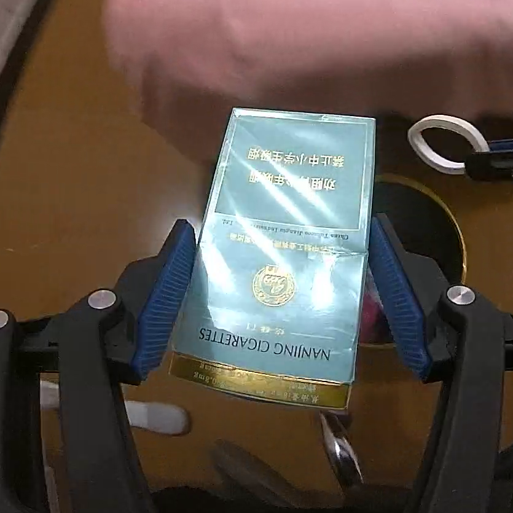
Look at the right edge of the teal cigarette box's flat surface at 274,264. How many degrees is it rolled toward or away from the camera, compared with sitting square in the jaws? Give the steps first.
Normal (right, down, forward): x=-0.16, y=-0.25, z=-0.96
Line between the fingertips: x=1.00, y=0.01, z=-0.04
Result: Toward the camera by 7°
